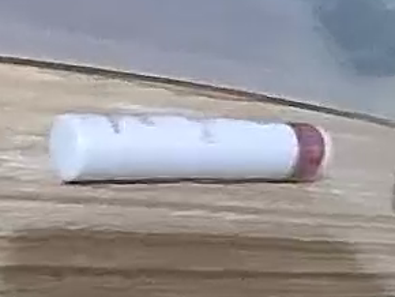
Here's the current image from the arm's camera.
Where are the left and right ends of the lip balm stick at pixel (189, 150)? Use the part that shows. (49, 146) and (328, 156)
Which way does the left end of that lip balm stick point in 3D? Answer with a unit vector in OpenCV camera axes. (-0.77, -0.02, -0.64)
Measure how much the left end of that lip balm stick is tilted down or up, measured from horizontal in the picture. up by 2 deg
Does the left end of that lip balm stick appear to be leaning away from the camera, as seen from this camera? no
